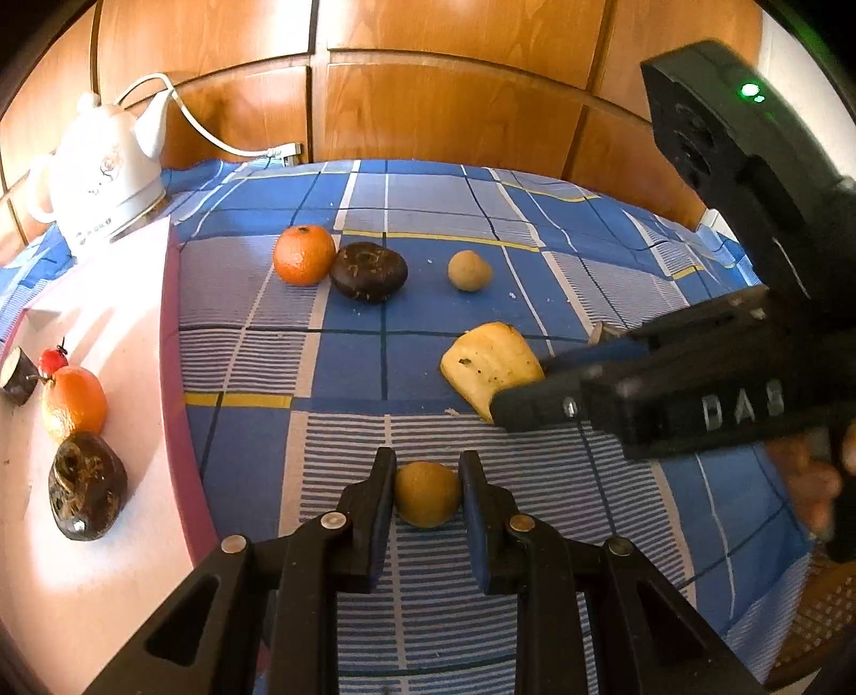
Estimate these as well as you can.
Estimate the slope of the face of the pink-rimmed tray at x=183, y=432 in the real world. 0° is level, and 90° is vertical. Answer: 86°
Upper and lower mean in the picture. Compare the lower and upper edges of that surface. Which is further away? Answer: the upper edge
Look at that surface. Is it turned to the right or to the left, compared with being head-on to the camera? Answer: to the right
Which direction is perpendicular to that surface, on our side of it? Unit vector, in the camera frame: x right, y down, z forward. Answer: [0.82, -0.28, 0.50]
